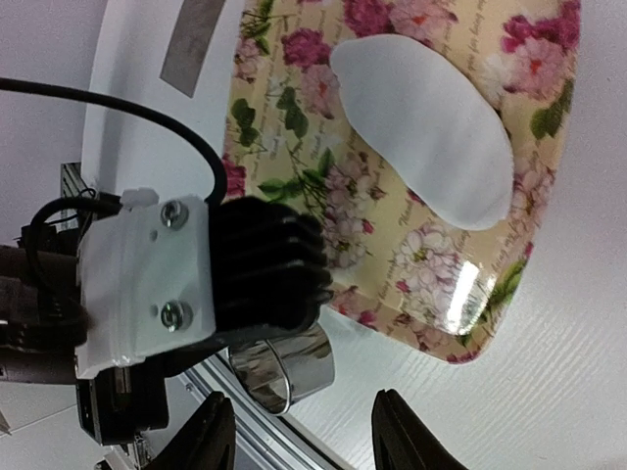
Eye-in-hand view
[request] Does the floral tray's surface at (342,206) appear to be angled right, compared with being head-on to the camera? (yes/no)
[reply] no
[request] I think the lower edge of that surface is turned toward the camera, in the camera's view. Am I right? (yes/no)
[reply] no
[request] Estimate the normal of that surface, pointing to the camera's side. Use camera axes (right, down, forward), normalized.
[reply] [-0.58, 0.20, -0.79]
